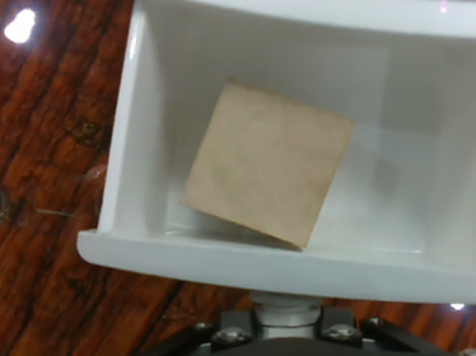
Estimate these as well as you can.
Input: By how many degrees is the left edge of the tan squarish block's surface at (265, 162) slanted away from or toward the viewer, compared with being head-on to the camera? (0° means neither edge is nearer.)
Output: 0°
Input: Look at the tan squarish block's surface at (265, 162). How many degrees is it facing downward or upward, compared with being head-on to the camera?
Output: up by 4°
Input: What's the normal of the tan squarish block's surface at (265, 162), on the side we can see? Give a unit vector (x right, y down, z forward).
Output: x=-0.04, y=-0.04, z=-1.00
